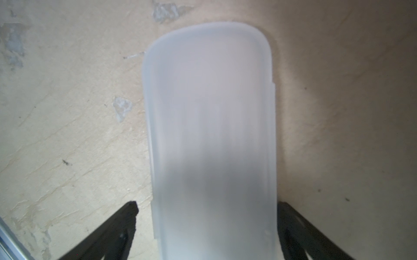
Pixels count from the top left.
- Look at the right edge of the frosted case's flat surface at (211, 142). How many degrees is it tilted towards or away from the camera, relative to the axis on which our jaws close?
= Towards the camera by 10 degrees
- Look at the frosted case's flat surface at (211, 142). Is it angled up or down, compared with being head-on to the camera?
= Down
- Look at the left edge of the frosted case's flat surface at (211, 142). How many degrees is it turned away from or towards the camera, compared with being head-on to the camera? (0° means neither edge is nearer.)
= Away from the camera by 8 degrees
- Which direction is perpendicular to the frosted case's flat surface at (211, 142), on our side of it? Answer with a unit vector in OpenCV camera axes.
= [-0.16, 0.12, -0.98]
